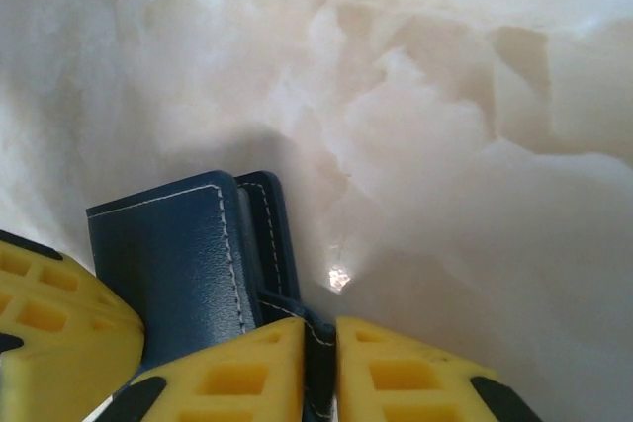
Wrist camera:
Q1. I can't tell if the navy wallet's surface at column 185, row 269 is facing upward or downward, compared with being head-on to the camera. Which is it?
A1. down

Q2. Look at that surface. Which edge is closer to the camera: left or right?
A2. right

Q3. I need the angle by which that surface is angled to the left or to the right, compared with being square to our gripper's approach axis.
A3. 34 degrees left

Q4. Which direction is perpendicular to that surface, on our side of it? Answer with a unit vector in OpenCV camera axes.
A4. [-0.53, 0.13, -0.84]

